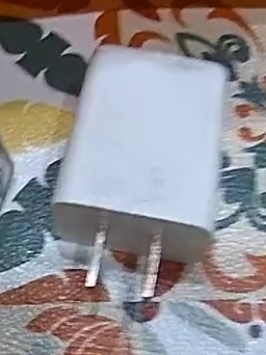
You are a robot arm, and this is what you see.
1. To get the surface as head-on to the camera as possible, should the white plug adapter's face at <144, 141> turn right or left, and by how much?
turn it 5 degrees left
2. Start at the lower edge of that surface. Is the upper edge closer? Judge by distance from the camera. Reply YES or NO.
NO
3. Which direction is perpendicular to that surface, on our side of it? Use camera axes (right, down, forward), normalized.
(0.06, -0.47, -0.88)
